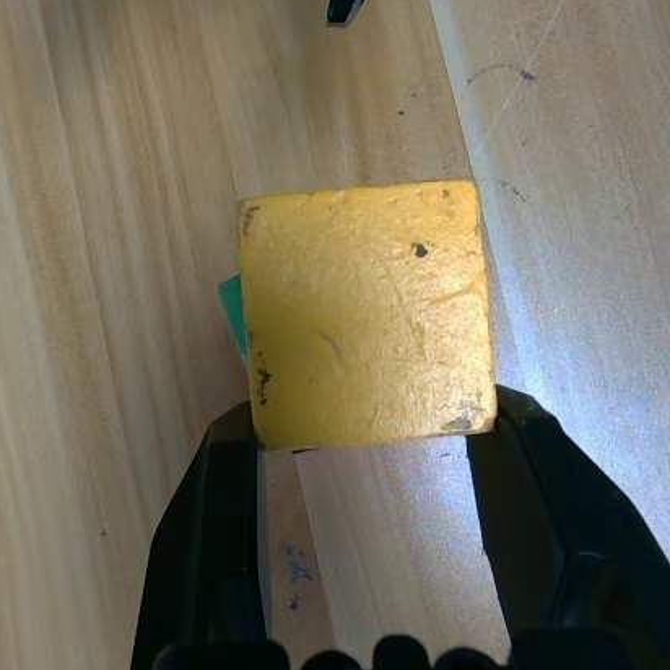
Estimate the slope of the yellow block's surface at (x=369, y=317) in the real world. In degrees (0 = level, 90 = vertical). 5°
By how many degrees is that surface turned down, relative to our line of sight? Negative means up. -5
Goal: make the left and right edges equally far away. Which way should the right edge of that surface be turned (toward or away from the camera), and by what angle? Turn it 5° toward the camera
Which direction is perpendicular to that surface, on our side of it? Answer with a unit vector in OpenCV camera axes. x=0.03, y=-0.06, z=-1.00
